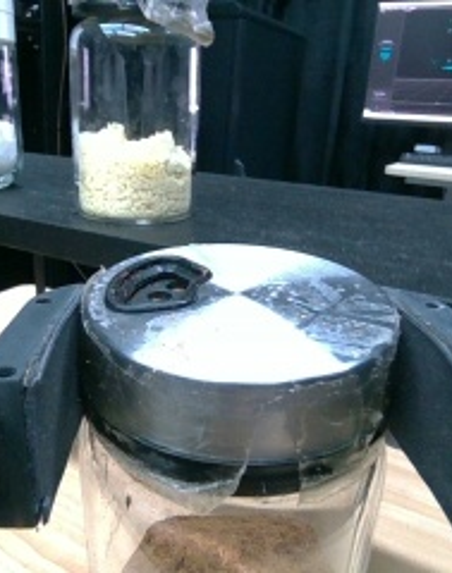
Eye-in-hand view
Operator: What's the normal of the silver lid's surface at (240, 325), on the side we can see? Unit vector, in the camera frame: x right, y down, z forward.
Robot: x=0.05, y=-0.90, z=-0.42
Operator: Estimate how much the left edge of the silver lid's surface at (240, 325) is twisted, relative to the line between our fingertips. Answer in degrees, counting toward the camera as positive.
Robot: 0
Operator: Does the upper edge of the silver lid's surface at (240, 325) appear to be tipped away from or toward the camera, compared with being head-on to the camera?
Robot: Away
